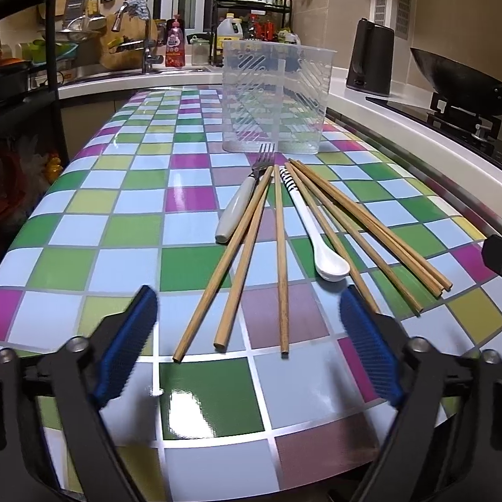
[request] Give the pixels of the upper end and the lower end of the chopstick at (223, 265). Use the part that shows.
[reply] (271, 168) and (175, 362)
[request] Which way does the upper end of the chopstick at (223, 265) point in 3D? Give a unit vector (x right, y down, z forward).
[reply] [0.26, -0.65, 0.72]
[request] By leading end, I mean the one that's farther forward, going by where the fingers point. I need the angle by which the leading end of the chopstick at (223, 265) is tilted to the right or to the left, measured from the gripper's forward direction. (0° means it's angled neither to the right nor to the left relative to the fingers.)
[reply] 17 deg right.
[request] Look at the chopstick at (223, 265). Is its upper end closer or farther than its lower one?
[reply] Farther.
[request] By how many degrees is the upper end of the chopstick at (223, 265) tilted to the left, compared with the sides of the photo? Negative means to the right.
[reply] -26
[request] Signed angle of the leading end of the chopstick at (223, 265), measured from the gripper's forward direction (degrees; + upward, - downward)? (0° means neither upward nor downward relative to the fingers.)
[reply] 19
